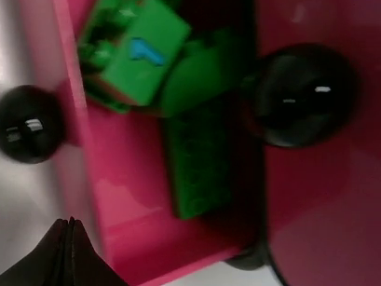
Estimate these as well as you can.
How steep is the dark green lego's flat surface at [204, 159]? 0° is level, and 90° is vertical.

8 deg

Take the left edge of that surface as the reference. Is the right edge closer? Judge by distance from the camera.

no

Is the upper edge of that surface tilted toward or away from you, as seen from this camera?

toward

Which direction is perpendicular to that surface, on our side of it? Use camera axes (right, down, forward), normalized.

[0.49, 0.23, -0.84]

